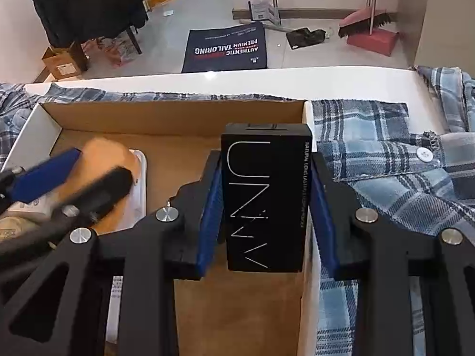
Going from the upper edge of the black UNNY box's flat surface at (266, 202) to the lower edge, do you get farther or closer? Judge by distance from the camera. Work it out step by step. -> Normal (right, down, forward): [-0.12, 0.41, -0.90]
Result: Farther.
